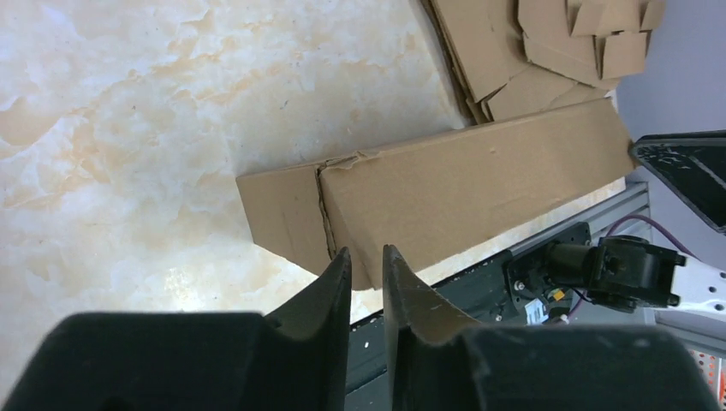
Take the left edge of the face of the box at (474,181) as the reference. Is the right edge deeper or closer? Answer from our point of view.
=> deeper
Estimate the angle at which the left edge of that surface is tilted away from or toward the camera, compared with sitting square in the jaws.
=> 25° toward
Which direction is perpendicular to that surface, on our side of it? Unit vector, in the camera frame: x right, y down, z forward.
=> x=0.40, y=-0.24, z=-0.88
